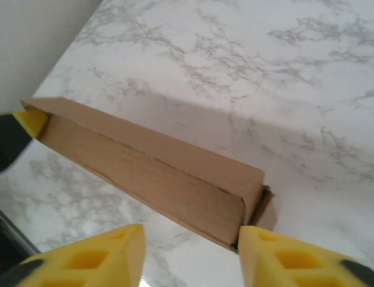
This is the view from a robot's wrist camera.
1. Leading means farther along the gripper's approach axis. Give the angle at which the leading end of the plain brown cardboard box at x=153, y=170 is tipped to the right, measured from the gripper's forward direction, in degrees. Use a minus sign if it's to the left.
-57
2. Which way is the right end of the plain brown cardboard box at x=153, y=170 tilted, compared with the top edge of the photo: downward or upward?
Downward
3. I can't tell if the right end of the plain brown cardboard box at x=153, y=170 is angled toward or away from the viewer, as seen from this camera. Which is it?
Toward the viewer
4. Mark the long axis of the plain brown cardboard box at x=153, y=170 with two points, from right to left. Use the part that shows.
x=272, y=229 and x=21, y=103
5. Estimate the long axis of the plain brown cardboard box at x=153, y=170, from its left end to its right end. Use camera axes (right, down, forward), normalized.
[0.82, 0.33, -0.47]
